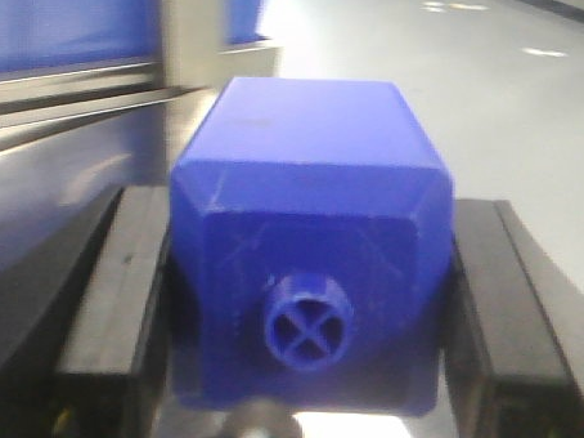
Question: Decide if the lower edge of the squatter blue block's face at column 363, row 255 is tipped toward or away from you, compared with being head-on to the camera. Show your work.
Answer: Normal (right, down, forward): x=0.02, y=0.50, z=-0.87
Result: away from me

